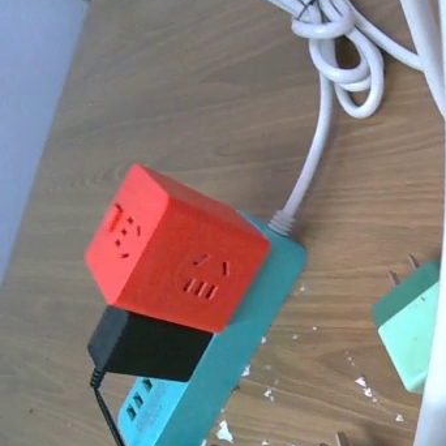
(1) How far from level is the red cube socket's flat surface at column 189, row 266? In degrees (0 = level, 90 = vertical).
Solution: 88°
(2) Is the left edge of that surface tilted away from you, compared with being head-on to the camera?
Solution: No
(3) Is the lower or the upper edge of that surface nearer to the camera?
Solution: Upper
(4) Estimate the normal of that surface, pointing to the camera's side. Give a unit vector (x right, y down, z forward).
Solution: [0.36, 0.34, -0.87]
